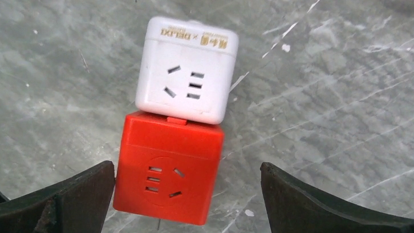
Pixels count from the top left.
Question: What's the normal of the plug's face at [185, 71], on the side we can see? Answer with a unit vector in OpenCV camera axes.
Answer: (0.05, 0.02, -1.00)

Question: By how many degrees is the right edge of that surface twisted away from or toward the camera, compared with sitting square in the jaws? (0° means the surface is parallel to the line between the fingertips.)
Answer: 0°.

